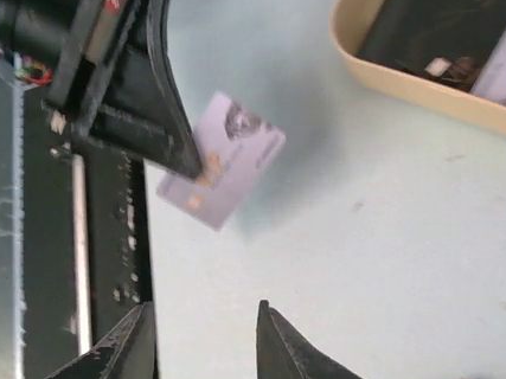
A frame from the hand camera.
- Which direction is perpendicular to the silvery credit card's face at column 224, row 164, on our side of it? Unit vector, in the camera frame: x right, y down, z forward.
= (-0.05, 0.30, -0.95)
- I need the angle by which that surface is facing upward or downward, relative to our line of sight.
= down by 15 degrees
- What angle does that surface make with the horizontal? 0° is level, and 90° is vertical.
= 39 degrees
